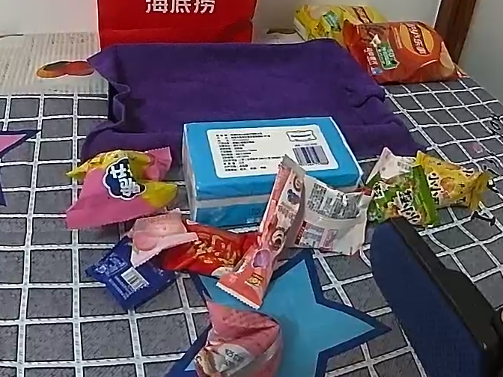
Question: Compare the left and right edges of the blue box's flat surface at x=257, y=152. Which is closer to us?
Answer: The left edge.

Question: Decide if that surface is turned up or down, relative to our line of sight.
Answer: Up.

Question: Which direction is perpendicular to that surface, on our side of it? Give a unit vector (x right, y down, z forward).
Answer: (0.13, -0.68, -0.72)

